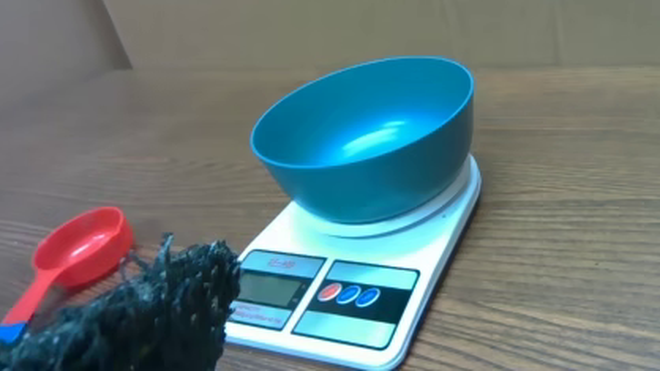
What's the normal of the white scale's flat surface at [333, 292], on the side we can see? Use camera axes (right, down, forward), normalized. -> [-0.35, -0.74, -0.58]
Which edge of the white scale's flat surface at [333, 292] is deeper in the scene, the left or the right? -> left
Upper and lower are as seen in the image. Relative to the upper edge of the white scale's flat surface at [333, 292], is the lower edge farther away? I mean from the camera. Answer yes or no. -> no
